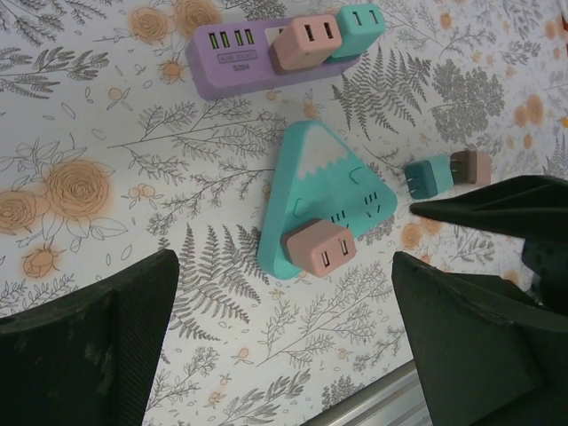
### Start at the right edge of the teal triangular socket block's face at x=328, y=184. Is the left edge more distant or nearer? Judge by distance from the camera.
nearer

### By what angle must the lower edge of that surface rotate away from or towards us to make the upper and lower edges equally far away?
turn it 5 degrees towards us

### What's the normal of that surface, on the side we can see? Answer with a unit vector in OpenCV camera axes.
[0.54, 0.13, -0.83]

